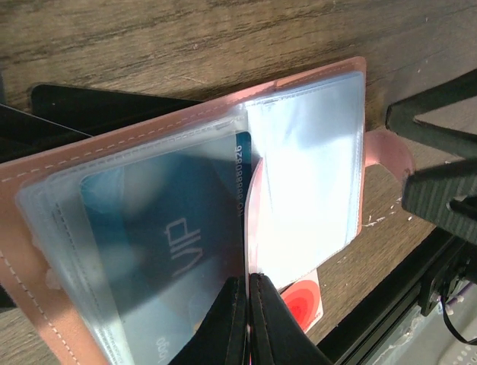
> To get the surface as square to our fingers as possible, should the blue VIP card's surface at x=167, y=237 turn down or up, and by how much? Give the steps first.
Normal (right, down, forward): [0.60, 0.33, -0.73]
Fingers: [0.03, -0.41, 0.91]
Result: turn it 1 deg up
